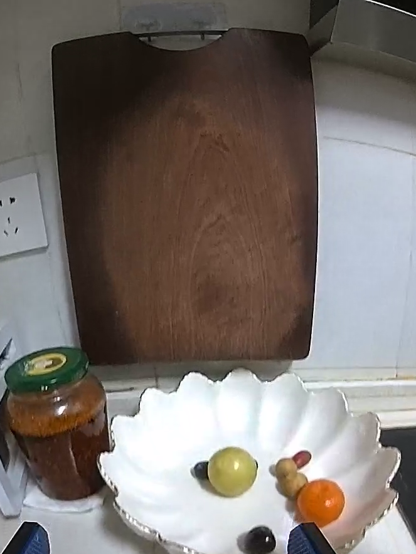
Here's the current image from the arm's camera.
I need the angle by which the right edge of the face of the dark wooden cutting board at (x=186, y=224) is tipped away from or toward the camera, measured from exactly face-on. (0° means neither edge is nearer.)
1 degree away from the camera
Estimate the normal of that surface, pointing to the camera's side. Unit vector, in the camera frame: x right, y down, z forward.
(0.07, 0.20, -0.98)
